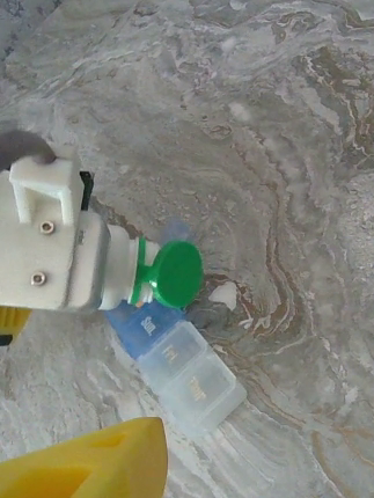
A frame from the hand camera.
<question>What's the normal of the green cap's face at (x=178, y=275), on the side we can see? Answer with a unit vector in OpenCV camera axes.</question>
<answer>(0.67, 0.08, -0.74)</answer>
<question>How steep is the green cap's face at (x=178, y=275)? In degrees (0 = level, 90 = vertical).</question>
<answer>79 degrees</answer>
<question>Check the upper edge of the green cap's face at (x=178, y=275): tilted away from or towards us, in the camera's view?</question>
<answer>towards</answer>
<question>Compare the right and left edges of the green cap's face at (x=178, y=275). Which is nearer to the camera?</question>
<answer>left</answer>
